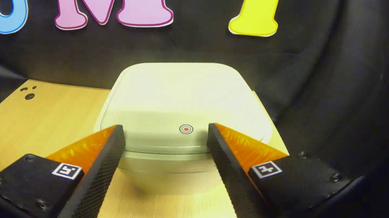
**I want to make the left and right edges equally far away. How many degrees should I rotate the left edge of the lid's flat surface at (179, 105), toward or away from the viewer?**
turn it away from the viewer by 3 deg

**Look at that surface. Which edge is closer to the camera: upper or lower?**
lower

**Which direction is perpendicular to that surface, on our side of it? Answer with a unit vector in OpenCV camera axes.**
[0.08, -0.70, -0.71]

